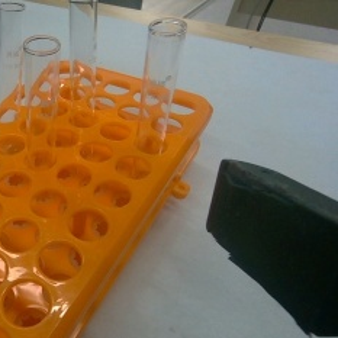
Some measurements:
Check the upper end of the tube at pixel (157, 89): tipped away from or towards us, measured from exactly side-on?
towards
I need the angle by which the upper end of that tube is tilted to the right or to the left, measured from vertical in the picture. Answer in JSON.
{"direction": "right", "degrees": 9}
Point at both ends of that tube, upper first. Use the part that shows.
(168, 18) and (148, 153)
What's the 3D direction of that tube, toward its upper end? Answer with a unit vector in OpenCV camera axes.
x=0.14, y=-0.66, z=-0.74
